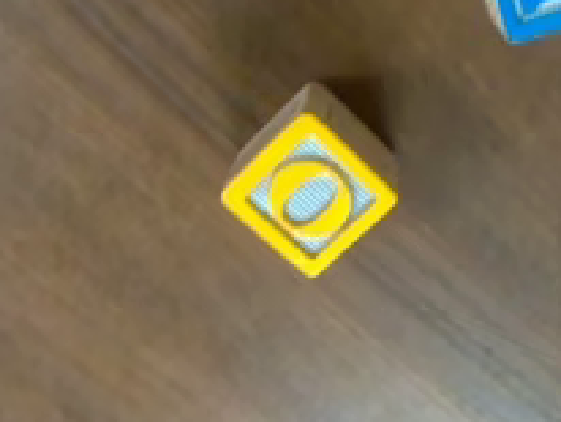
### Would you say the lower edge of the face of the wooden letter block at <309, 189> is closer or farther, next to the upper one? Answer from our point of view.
farther

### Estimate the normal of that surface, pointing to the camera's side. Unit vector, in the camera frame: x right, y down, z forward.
(-0.11, 0.38, -0.92)

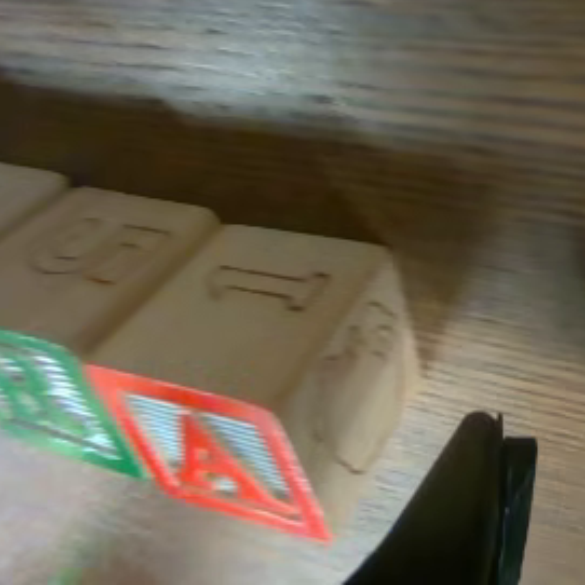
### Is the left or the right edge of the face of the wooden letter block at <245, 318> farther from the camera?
left

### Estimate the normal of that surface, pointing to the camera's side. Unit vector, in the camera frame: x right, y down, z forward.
(-0.23, -0.71, -0.66)

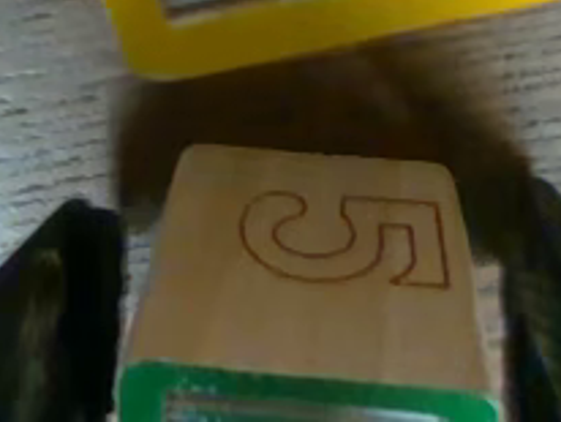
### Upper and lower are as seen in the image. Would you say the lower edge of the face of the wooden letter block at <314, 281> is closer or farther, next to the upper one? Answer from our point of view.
closer

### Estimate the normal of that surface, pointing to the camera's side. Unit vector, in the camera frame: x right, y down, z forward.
(0.01, -0.72, -0.70)

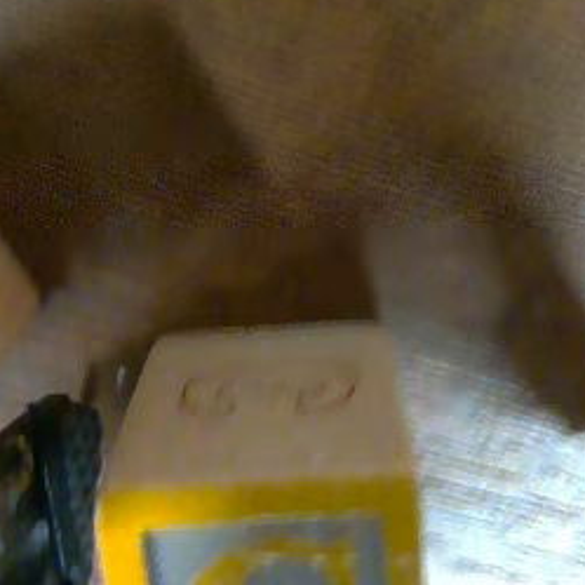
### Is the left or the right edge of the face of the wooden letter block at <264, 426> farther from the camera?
left

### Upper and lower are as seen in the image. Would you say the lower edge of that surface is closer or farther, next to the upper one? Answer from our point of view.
closer

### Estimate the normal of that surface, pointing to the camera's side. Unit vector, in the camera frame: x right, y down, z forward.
(-0.07, -0.91, -0.41)

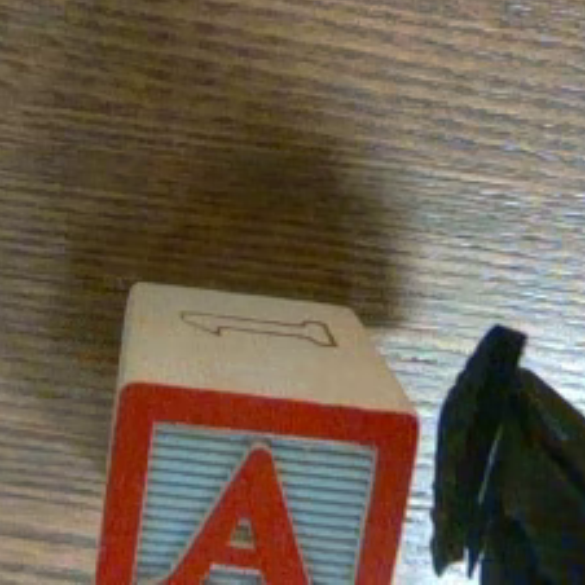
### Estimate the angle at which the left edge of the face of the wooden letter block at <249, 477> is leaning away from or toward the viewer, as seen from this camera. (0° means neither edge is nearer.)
5 degrees toward

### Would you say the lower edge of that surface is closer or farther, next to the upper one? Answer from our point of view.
farther

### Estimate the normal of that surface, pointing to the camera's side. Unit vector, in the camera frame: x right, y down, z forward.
(0.13, 0.33, -0.93)

